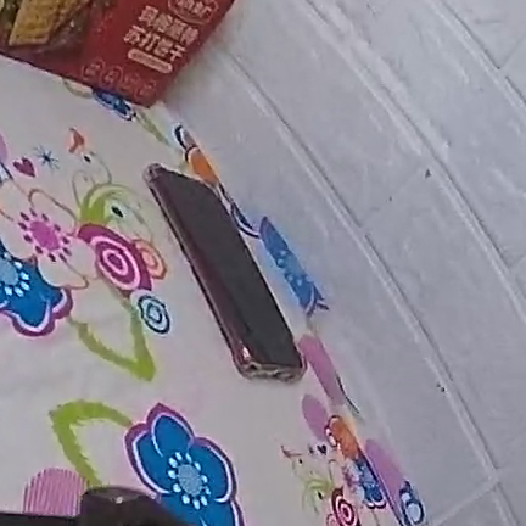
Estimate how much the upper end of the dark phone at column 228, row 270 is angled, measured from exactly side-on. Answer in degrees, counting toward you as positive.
-26
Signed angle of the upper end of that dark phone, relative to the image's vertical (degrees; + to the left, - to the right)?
28
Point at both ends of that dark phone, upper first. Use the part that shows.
column 164, row 157 and column 284, row 387
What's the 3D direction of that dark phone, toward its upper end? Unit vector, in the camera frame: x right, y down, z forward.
x=-0.48, y=-0.78, z=0.41
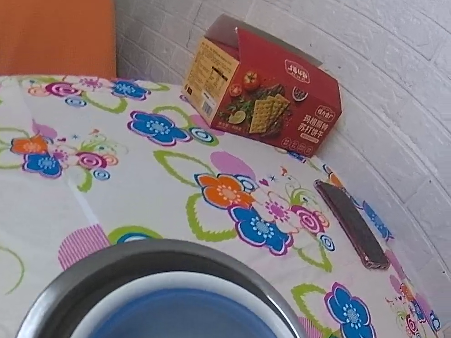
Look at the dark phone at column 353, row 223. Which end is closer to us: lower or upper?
The lower end
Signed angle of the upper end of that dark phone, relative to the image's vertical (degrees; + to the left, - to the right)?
33
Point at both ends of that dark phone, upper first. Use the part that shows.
column 320, row 177 and column 381, row 272
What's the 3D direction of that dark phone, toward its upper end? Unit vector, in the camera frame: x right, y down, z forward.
x=-0.40, y=-0.63, z=0.67
